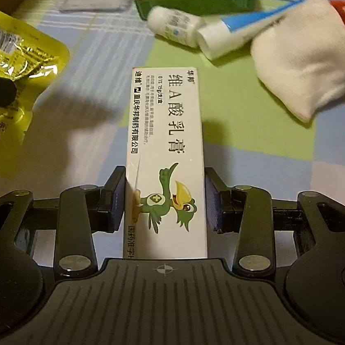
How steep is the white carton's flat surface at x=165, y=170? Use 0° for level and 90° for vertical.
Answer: 6 deg.
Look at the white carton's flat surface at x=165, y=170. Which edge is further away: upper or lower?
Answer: Upper.
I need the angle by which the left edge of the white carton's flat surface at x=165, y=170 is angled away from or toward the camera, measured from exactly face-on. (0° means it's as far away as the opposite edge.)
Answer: 3 deg away.
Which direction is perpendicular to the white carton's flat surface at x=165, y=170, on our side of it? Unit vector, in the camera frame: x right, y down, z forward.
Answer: (-0.02, -0.34, -0.94)
